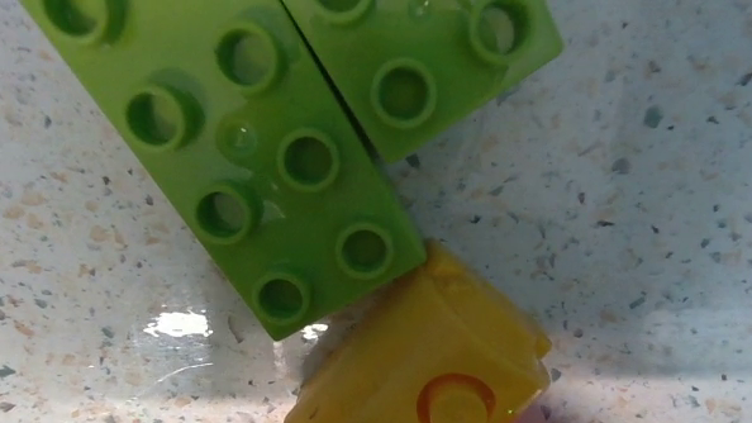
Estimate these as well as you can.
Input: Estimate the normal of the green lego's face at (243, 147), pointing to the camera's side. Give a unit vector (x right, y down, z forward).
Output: [-0.04, 0.17, -0.98]
